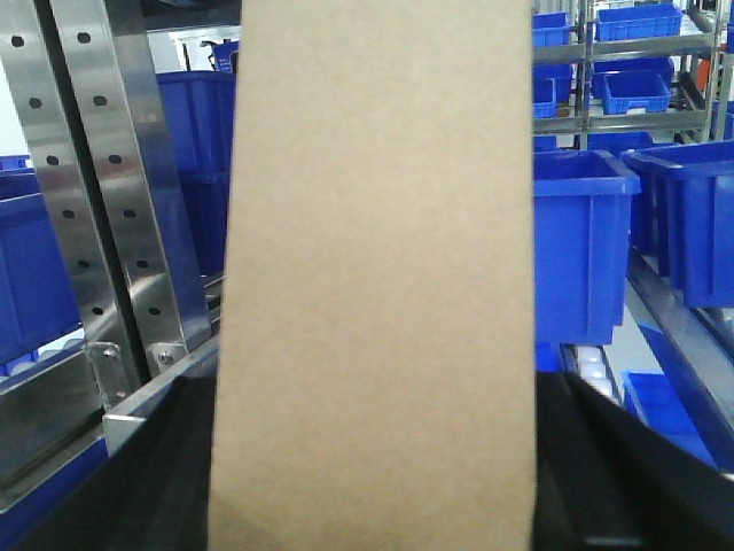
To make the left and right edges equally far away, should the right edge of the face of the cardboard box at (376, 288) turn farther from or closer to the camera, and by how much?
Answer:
turn it 2 degrees farther from the camera
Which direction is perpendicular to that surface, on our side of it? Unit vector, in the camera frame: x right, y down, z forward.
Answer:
[-0.05, -0.01, -1.00]
